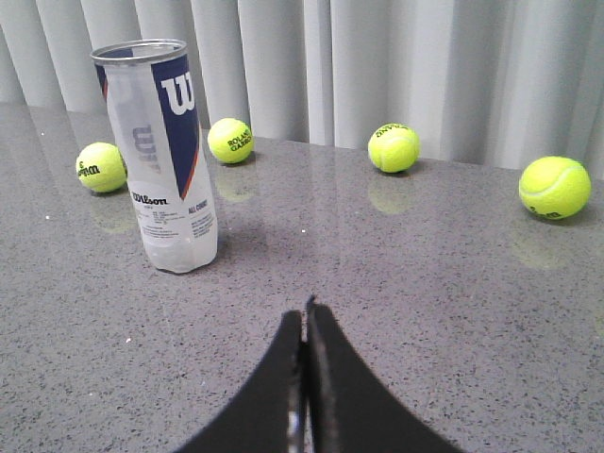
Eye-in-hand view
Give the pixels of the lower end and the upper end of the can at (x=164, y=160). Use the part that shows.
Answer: (x=188, y=271) and (x=138, y=40)
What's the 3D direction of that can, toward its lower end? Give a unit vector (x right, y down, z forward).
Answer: [0.02, 0.80, 0.60]
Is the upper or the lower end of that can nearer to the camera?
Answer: upper
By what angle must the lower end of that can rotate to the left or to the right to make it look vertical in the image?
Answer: turn it 12° left
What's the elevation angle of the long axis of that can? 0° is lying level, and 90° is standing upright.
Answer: 82°
